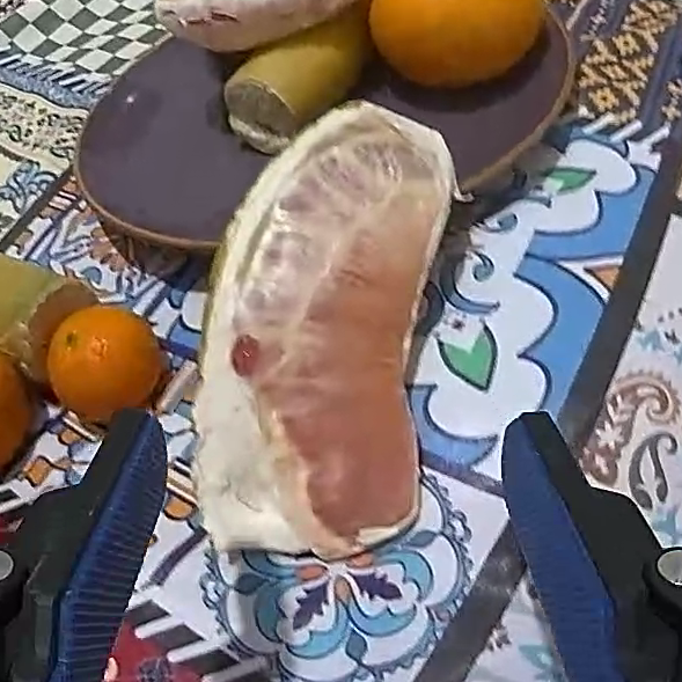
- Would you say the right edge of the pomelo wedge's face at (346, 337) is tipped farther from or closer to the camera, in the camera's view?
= farther from the camera
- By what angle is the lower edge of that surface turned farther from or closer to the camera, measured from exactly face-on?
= 13 degrees closer to the camera
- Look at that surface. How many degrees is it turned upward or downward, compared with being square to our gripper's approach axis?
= 34 degrees upward
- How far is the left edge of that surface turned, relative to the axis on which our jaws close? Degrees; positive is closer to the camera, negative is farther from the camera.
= 11
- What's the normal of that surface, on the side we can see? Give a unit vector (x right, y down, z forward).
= x=0.21, y=-0.21, z=-0.96
